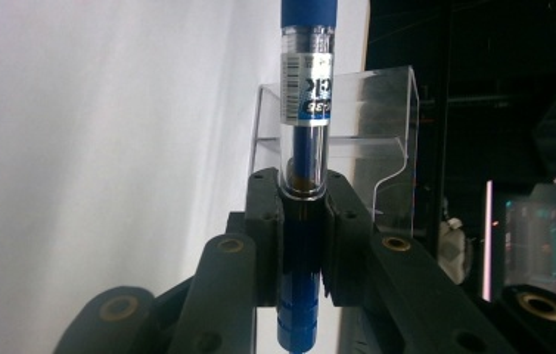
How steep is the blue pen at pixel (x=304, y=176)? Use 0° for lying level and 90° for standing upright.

5 degrees.

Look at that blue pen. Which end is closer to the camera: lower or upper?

The upper end.

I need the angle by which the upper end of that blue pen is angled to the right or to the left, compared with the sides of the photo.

2 degrees to the right.

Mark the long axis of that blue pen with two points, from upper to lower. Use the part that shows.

(x=308, y=0) and (x=299, y=353)

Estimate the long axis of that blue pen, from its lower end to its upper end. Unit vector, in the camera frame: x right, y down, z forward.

(0.00, -0.96, -0.26)

